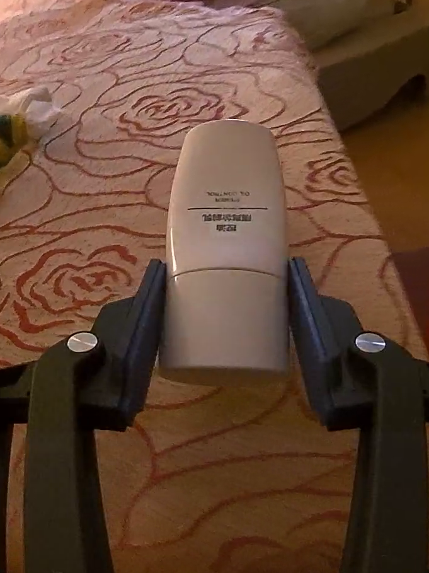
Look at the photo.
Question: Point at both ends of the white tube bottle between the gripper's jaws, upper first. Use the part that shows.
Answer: [225, 120] and [230, 384]

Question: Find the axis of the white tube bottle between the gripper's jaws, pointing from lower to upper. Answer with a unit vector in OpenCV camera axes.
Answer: (0.00, -0.90, 0.43)

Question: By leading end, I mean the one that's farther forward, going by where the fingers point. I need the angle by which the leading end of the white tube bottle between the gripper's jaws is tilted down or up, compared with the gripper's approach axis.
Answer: 33° up

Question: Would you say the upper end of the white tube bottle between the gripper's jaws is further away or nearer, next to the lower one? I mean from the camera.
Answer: Further away

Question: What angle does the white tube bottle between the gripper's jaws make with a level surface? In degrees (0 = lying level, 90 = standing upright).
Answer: 5°

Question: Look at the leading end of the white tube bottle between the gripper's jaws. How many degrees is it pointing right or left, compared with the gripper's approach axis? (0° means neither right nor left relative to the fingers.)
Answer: 1° left

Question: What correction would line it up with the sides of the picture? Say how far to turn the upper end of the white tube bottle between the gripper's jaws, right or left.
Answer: Turn it 1° right

